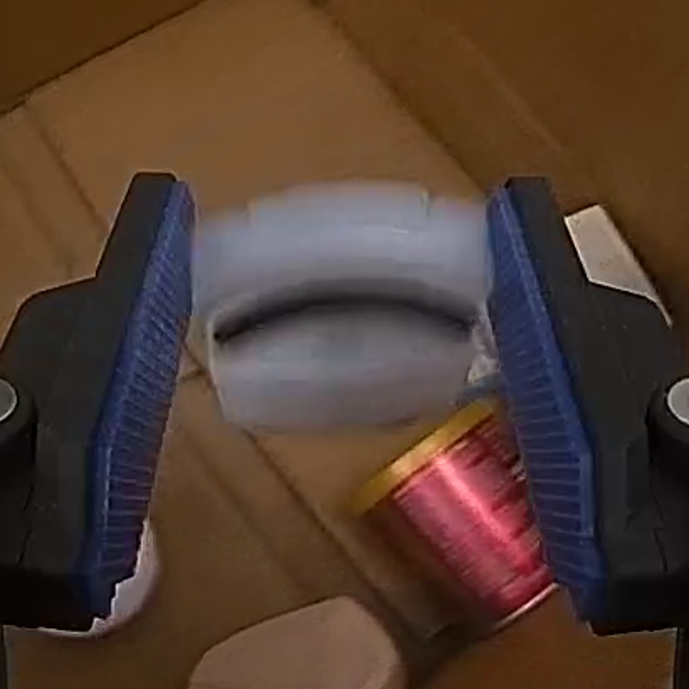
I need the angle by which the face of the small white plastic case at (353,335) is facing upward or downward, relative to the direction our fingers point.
Upward by 22°.
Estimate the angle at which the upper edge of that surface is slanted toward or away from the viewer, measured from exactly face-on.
Toward the viewer by 15°.
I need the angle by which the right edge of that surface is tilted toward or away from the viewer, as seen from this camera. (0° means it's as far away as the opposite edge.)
Away from the viewer by 4°.
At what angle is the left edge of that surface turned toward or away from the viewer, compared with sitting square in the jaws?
Toward the viewer by 2°.
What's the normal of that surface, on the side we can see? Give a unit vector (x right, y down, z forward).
x=0.06, y=0.27, z=-0.96
